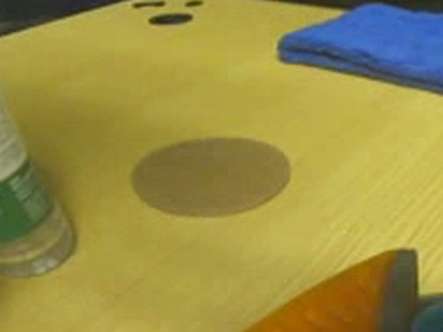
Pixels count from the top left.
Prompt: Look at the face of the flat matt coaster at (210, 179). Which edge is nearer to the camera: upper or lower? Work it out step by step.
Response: Normal (right, down, forward): x=-0.12, y=-0.85, z=-0.52
Result: lower

